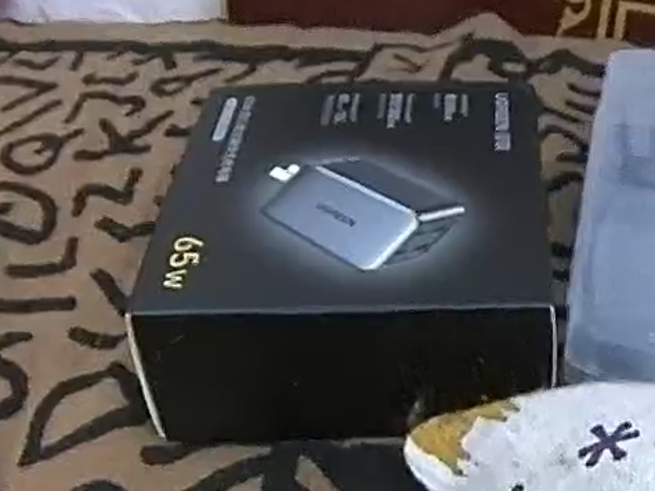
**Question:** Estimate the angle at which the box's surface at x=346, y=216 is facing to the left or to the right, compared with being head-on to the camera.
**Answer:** 6° to the left.

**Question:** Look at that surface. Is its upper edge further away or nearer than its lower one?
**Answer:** Further away.

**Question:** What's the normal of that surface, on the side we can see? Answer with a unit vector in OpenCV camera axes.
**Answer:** x=-0.08, y=-0.78, z=-0.63

